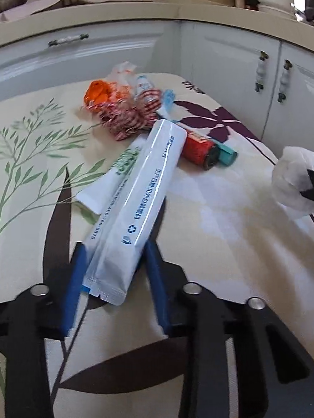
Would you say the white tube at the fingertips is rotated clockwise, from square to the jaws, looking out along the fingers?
Yes.
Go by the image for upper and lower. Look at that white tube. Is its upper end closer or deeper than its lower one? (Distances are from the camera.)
Deeper.
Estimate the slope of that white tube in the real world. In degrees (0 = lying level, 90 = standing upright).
11 degrees.
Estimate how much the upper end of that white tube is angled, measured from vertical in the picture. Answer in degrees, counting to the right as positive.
23
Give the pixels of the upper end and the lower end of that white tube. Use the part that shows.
(172, 122) and (98, 298)
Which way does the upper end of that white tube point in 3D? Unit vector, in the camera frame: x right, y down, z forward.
(0.31, -0.83, 0.46)
